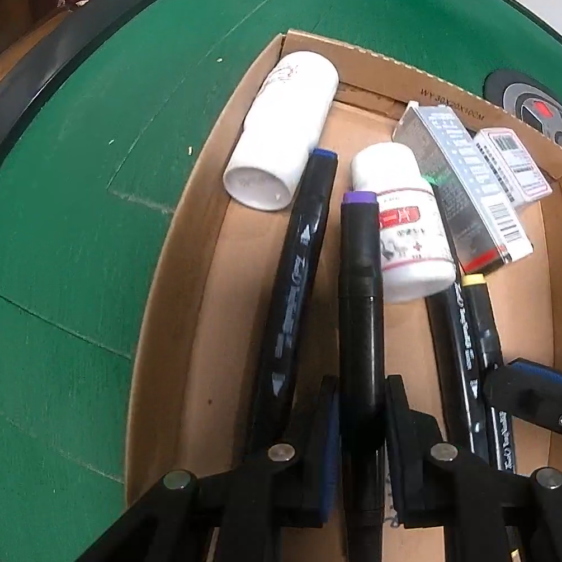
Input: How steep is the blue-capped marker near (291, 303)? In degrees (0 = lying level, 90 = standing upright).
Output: 5 degrees
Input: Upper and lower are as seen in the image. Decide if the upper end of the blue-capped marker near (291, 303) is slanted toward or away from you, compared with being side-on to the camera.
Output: away
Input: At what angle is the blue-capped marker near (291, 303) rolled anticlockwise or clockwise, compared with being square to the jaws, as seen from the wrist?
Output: 10 degrees clockwise
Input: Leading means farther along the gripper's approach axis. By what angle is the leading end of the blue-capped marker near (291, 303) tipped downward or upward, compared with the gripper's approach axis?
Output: 60 degrees up
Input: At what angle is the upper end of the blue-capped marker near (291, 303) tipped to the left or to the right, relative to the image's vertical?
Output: 12 degrees right
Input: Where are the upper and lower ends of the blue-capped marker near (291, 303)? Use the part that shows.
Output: (328, 150) and (263, 457)
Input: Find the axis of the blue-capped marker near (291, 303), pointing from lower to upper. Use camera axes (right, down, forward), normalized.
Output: [0.22, -0.94, 0.25]
